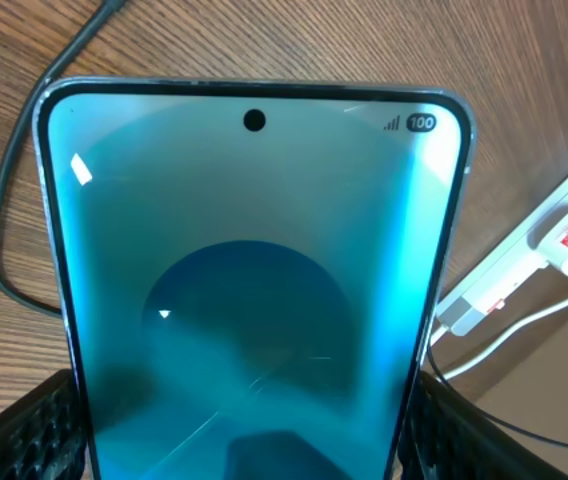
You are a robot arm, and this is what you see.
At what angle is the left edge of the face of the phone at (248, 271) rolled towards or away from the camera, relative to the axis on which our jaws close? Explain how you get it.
Normal (right, down, forward): [0.07, 0.36, -0.93]
Line between the fingertips: [1.00, 0.01, 0.09]
Result: 1° away from the camera

